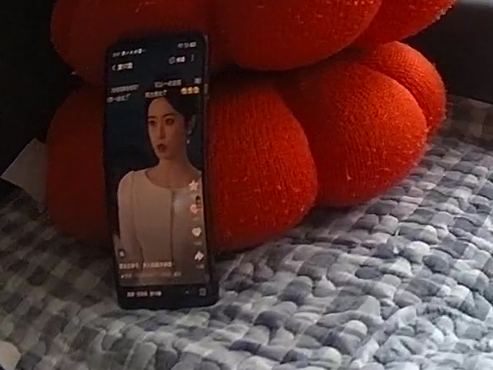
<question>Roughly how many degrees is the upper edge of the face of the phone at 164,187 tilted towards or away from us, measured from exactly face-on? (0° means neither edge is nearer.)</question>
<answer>Towards by 7 degrees</answer>
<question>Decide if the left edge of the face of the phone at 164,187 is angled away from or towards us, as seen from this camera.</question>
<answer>Away</answer>
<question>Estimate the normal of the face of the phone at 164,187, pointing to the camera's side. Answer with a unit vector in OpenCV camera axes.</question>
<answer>[-0.24, 0.11, -0.96]</answer>
